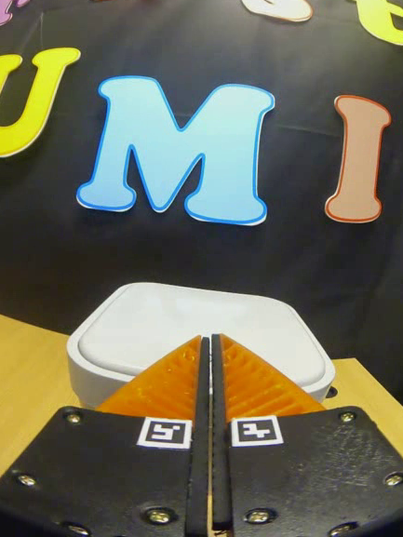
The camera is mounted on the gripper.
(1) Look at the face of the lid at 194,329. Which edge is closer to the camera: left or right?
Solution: The left edge.
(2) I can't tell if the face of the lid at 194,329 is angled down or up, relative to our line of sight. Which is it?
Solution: Up.
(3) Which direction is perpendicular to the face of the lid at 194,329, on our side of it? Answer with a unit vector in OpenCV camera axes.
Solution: [0.14, -0.96, -0.25]
